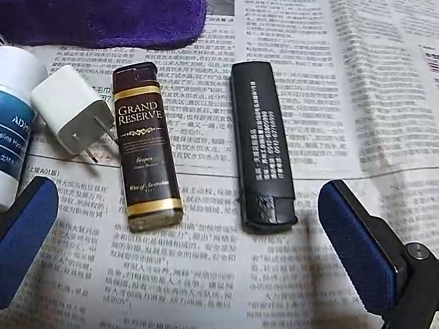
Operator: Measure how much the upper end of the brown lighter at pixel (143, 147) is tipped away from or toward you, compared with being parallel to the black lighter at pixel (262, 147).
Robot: 3 degrees away from me
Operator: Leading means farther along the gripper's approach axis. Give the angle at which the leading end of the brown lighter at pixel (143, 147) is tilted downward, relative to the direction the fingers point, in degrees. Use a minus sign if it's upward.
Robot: -41
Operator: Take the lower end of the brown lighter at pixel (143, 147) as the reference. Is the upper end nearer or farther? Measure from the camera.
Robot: farther
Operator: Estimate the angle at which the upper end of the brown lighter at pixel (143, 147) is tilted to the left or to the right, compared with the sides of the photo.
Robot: 9 degrees to the left
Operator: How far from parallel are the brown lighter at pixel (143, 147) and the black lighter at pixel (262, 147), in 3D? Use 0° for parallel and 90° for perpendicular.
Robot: 14 degrees
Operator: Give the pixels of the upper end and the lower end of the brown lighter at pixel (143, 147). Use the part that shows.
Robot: (131, 64) and (157, 229)
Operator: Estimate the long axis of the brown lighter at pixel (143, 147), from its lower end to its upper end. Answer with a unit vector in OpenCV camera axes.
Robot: [-0.25, -0.91, 0.33]
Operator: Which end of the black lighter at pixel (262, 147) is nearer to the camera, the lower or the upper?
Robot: the lower end
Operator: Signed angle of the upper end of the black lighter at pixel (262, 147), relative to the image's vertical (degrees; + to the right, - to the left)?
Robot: -4
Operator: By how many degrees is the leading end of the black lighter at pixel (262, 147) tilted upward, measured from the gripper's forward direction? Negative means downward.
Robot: 42
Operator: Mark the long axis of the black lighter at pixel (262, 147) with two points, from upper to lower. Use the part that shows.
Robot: (254, 60) and (265, 234)
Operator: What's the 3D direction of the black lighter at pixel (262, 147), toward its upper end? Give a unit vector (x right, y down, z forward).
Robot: [0.00, -0.94, 0.34]
